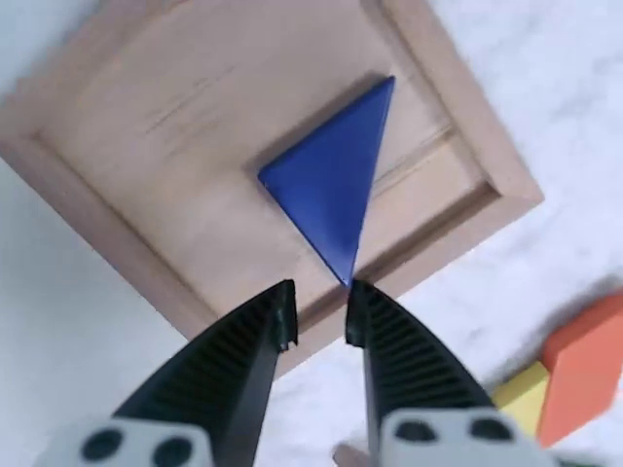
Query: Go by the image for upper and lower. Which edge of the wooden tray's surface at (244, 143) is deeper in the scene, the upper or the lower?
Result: Lower
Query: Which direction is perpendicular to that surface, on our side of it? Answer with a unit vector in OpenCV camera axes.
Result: [-0.03, 0.34, -0.94]
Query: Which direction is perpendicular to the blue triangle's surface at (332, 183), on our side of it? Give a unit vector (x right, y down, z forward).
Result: [0.01, 0.31, -0.95]
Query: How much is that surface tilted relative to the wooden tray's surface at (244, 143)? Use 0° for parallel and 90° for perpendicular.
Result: 3 degrees
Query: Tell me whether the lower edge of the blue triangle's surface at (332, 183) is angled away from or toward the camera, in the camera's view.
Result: Away
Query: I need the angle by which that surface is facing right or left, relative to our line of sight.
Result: 3 degrees right
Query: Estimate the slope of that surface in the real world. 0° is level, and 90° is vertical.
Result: 3 degrees
